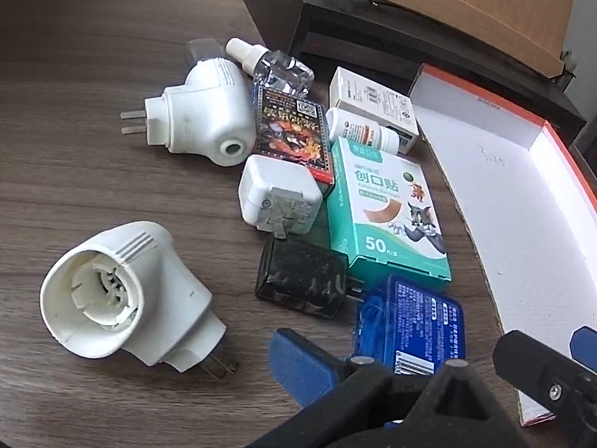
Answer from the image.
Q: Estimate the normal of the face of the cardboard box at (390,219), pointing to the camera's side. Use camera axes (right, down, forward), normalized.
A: (0.37, -0.61, -0.70)
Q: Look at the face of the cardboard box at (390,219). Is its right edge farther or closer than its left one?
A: Farther
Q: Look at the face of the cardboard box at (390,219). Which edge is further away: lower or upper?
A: The upper edge
